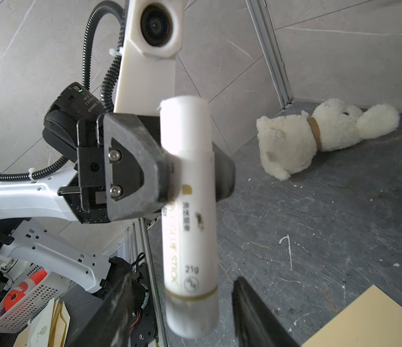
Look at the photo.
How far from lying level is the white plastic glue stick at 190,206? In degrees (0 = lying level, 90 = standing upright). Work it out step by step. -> Ends: upper 189,96; lower 190,337
Axis, lower to upper (right, down, forward): x=-0.01, y=-1.00, z=0.00
Up: x=-0.51, y=-0.67, z=-0.54
Result: 43°.
